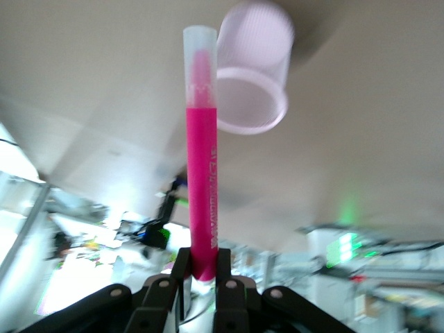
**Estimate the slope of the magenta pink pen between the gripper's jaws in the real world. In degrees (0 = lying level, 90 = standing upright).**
48°.

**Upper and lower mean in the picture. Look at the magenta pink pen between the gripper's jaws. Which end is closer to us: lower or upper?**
The upper end.

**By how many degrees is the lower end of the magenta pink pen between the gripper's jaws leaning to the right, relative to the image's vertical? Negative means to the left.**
1

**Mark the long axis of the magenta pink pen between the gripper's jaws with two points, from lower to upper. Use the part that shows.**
[205, 293] and [199, 26]

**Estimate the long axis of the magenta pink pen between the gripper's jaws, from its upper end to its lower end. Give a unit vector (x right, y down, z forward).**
x=0.00, y=0.97, z=0.25

